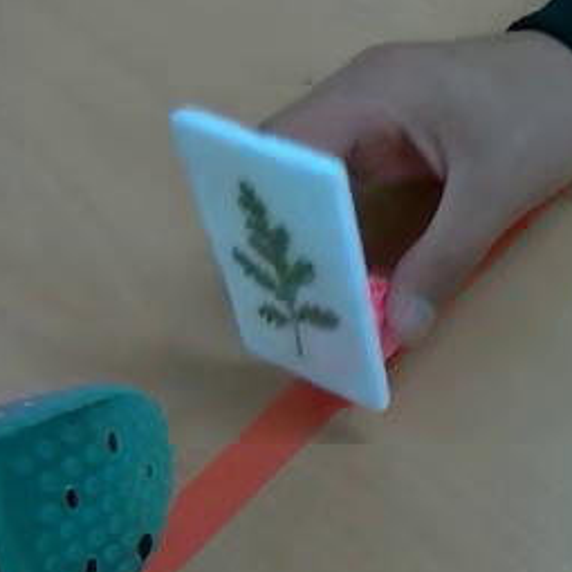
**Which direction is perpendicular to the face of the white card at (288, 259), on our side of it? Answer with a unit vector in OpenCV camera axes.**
[-0.63, 0.57, -0.52]

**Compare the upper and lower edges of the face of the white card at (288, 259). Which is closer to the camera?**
The upper edge

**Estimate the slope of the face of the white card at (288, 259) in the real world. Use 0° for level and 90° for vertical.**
74°

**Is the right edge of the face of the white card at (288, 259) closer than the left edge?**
Yes

